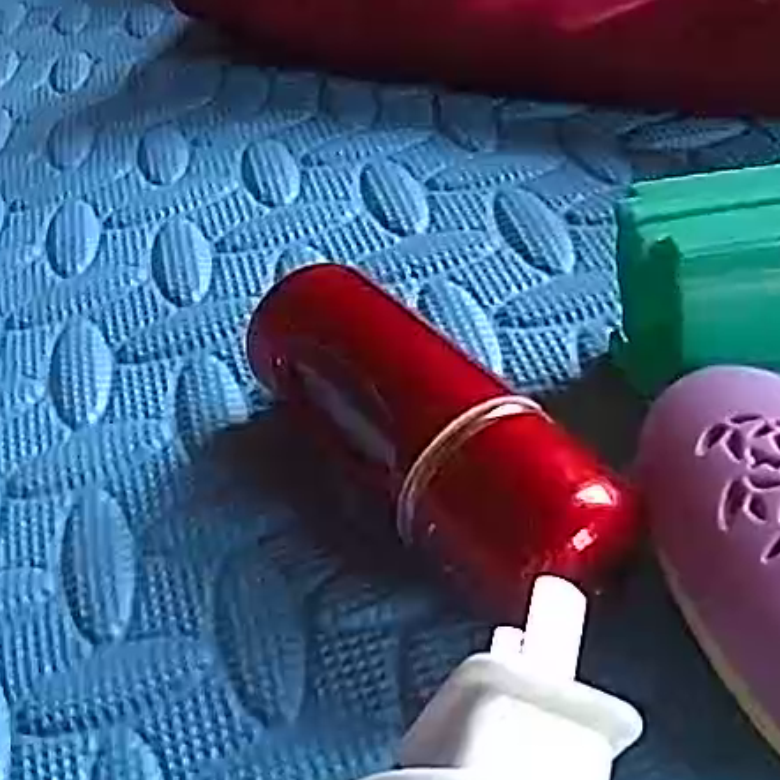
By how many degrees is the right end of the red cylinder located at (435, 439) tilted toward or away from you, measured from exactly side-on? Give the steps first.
Ends: right (597, 591); left (270, 290)
Axis, left to right (right, down, forward): (0.58, 0.53, -0.62)
Result: 37 degrees toward.
